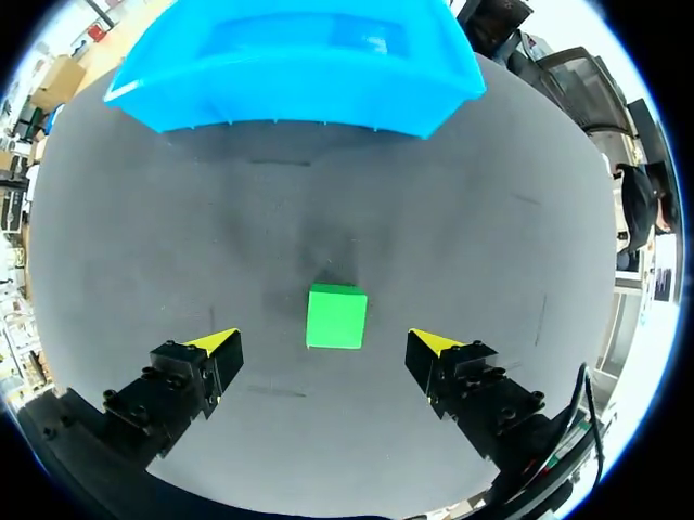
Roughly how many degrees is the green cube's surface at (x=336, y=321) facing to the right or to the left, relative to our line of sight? Right by 3 degrees.
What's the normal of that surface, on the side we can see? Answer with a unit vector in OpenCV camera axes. [0.10, 0.03, -0.99]
